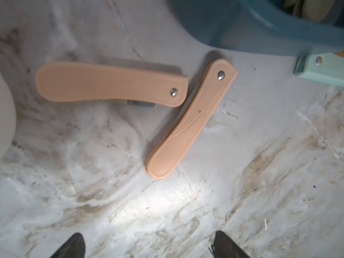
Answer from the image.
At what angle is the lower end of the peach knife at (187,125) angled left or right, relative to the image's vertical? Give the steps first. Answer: Ends: lower (153,178); upper (229,62)
Result: left by 33°
